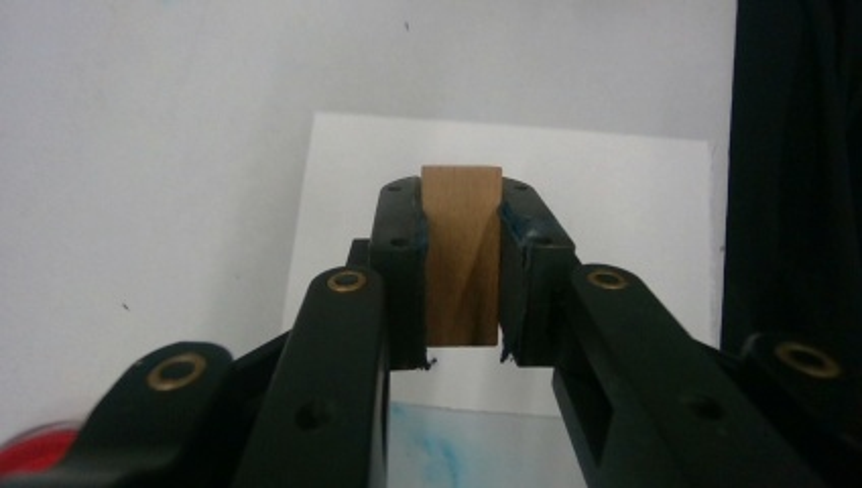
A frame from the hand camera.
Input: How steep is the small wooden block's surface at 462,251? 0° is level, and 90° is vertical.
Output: 22 degrees
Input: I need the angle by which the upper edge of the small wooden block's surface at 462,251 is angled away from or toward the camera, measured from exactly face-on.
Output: toward by 12 degrees
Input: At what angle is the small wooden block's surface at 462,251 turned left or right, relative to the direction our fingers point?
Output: right by 1 degree
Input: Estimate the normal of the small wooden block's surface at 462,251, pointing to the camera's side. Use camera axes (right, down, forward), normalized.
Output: [0.02, 0.20, -0.98]
